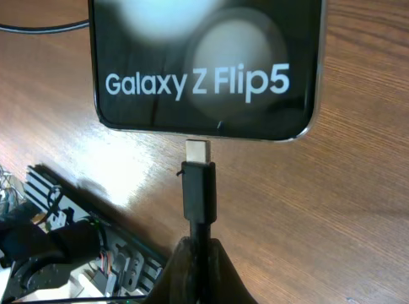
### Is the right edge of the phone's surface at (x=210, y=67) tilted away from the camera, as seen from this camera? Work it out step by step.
Normal (right, down, forward): [-0.42, 0.16, -0.89]
Result: no

